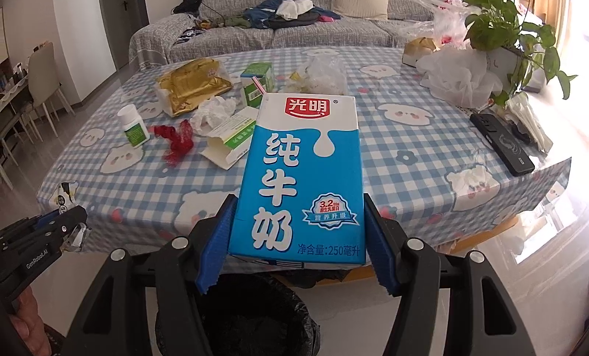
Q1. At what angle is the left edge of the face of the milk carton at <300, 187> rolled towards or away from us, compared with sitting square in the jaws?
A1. away from us by 2 deg

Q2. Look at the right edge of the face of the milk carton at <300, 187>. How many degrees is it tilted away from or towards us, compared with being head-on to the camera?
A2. towards us by 2 deg

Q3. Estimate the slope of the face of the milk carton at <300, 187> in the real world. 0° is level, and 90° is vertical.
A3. 12 deg

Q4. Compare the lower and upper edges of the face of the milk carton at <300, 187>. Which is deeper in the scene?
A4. the upper edge

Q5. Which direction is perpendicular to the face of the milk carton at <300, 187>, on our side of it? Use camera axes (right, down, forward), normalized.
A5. [-0.05, -0.47, -0.88]

